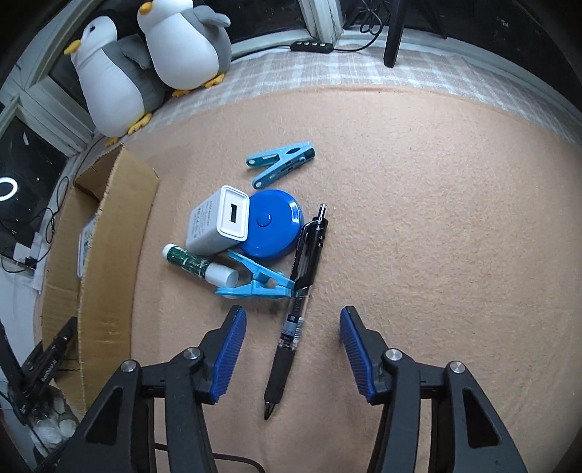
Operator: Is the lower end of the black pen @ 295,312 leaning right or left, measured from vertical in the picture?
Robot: Left
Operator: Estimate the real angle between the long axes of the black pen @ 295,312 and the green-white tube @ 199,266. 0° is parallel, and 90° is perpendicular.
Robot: 83 deg
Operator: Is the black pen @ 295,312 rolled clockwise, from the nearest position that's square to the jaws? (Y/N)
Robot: Y
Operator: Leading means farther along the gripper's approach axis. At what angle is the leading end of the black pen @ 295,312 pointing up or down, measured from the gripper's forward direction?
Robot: 63 deg up
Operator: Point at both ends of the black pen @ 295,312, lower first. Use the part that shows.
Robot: 267,420 and 320,203
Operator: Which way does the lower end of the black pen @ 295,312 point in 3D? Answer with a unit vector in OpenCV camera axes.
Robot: (-0.24, 0.93, -0.27)
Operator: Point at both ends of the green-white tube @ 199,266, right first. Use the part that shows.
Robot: 236,283 and 163,249
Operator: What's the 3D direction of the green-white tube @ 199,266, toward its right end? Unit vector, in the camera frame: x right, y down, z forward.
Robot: (0.90, 0.26, -0.35)
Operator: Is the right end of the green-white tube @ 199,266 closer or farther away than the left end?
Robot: Closer
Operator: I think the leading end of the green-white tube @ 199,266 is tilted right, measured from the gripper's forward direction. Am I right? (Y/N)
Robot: N
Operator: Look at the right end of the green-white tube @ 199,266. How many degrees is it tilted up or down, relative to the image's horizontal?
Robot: 25 deg down
